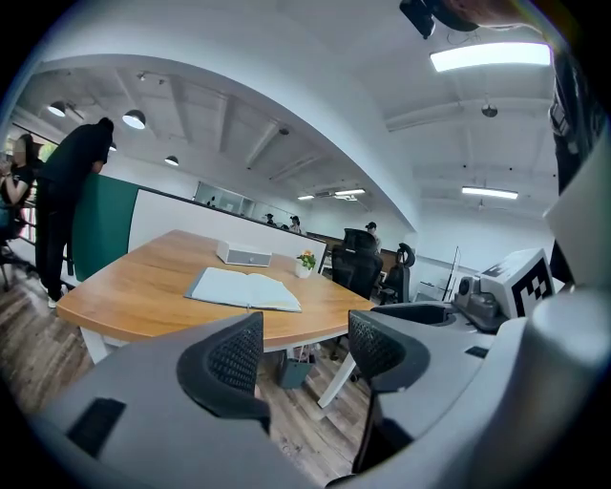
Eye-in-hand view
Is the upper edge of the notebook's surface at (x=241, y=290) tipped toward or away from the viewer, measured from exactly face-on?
away from the viewer

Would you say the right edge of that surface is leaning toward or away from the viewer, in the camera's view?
away from the viewer

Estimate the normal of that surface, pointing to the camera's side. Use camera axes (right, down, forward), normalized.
[0.29, -0.96, -0.05]

